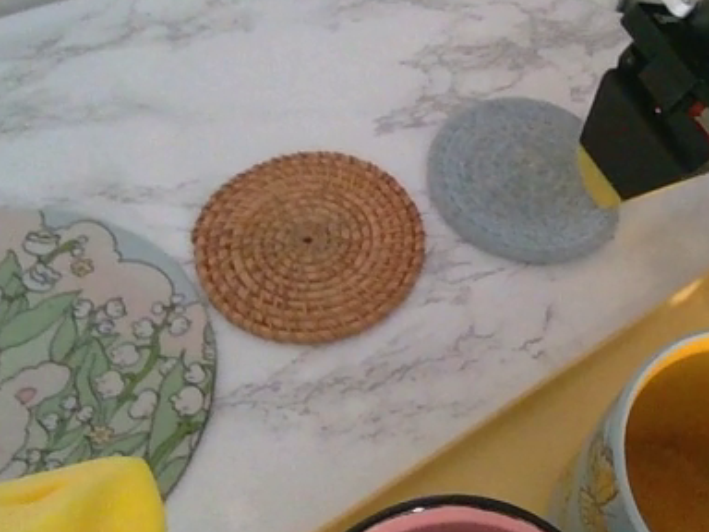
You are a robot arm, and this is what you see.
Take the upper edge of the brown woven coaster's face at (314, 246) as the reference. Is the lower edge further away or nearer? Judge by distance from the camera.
Nearer
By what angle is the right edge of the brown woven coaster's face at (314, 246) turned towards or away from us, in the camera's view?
6 deg towards us
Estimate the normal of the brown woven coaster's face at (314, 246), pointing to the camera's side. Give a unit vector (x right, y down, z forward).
(-0.04, -0.52, -0.85)
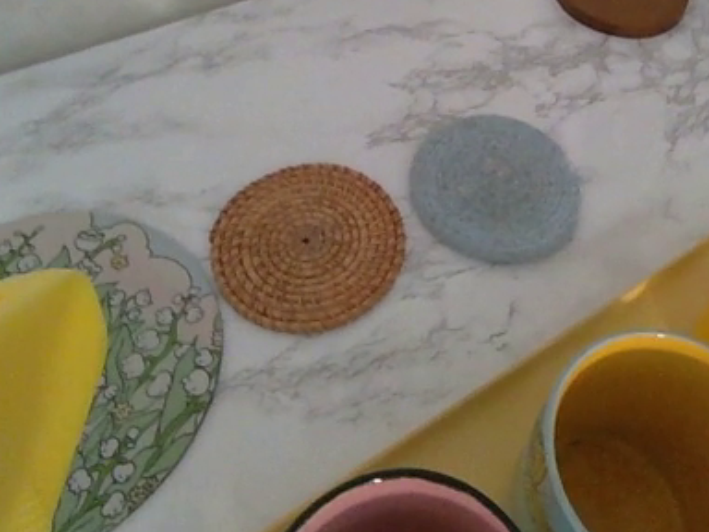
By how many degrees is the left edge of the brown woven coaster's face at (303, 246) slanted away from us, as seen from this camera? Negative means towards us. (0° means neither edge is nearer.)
5
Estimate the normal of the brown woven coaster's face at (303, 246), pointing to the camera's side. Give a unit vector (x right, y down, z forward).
(-0.02, -0.49, -0.87)
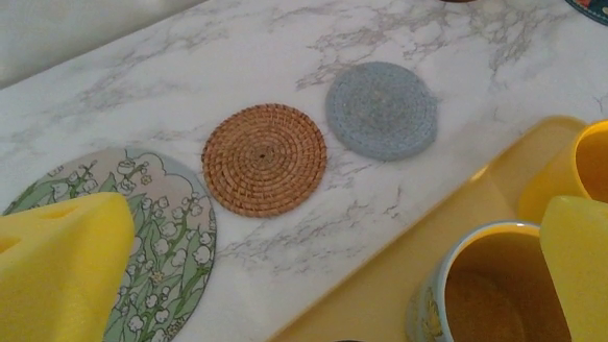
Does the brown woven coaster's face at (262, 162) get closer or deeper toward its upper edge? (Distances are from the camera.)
Deeper
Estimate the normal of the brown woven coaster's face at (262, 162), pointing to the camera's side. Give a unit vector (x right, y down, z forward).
(-0.06, -0.42, -0.91)
